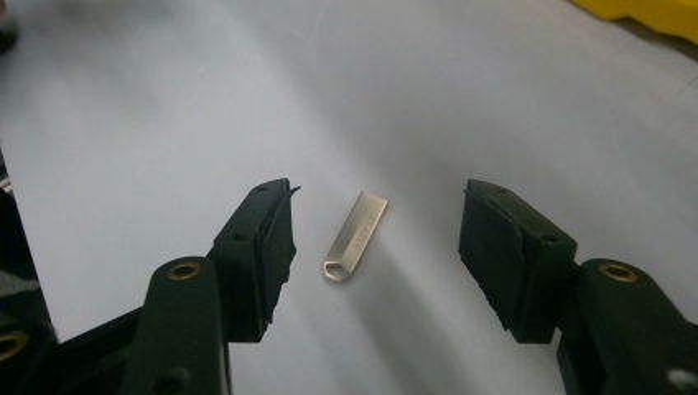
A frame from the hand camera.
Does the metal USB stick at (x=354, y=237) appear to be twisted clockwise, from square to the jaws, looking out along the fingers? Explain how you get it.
Ends: upper (x=375, y=194); lower (x=331, y=280)
Axis, lower to upper (right, down, forward): (0.45, -0.82, 0.35)
Fingers: (-0.01, -0.31, 0.95)
Result: Yes.
